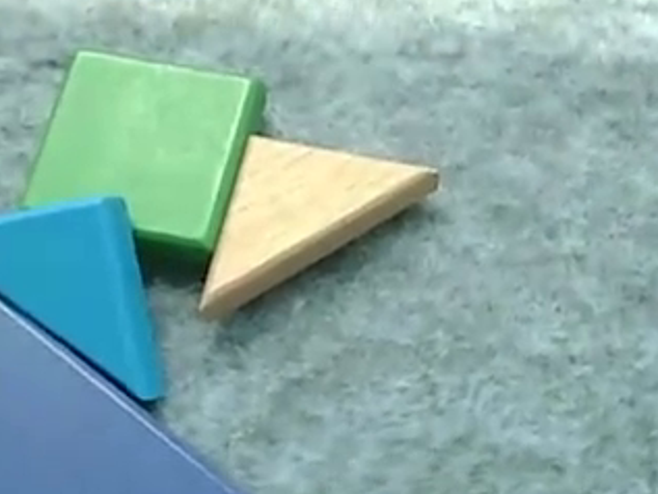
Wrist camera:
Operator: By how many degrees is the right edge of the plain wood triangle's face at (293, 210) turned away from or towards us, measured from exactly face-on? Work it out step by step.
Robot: Normal (right, down, forward): (-0.05, -0.39, -0.92)
Result: Towards by 5 degrees.
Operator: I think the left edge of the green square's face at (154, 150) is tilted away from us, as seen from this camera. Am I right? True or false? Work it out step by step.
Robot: Normal (right, down, forward): (-0.13, -0.41, -0.90)
Result: True.
